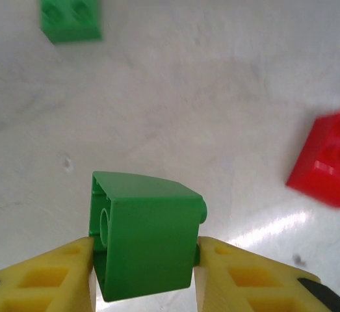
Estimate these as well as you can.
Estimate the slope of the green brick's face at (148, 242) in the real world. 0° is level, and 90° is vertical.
19°.

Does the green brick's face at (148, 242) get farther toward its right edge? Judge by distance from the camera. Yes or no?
Yes.

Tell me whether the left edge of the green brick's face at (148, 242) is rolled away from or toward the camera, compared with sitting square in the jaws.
Toward.

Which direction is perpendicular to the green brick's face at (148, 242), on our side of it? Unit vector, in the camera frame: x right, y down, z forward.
x=0.37, y=0.06, z=-0.93

